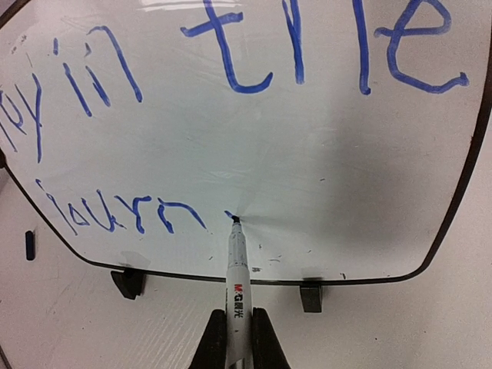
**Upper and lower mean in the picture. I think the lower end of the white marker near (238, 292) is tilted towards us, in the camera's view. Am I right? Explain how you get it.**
Ends: lower (240, 368); upper (236, 216)
Axis, upper to lower (right, down, forward): x=0.04, y=0.49, z=-0.87
Result: Yes.

